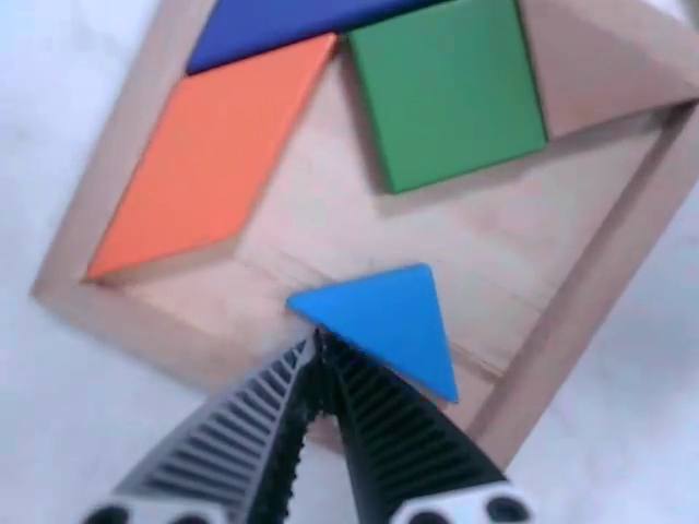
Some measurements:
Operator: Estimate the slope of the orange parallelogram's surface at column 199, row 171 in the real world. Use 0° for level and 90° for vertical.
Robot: 2°.
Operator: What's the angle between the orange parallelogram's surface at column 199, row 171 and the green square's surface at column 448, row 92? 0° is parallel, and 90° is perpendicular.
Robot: 3°.
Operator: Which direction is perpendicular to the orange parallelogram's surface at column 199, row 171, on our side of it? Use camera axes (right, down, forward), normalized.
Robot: [-0.03, 0.11, -0.99]
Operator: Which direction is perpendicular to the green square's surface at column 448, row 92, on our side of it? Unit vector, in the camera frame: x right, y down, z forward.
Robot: [0.01, 0.13, -0.99]
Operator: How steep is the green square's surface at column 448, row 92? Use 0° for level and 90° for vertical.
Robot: 1°.
